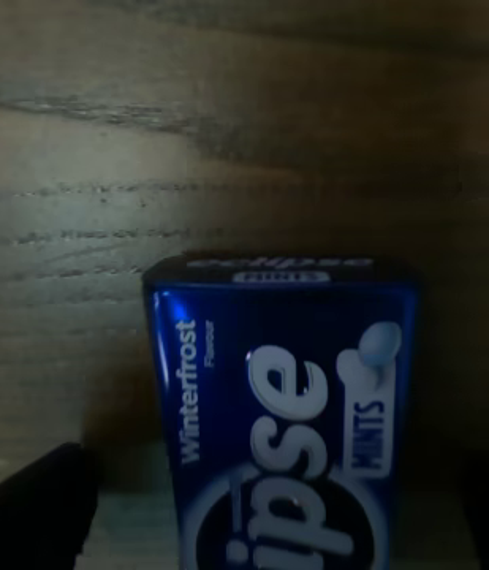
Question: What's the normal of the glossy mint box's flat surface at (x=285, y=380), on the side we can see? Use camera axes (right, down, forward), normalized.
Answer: x=-0.10, y=0.16, z=-0.98

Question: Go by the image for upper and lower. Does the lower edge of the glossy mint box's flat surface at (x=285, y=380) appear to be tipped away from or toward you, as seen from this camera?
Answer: Away

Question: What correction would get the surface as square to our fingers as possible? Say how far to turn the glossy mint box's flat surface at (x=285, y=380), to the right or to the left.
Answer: Turn it 1 deg right

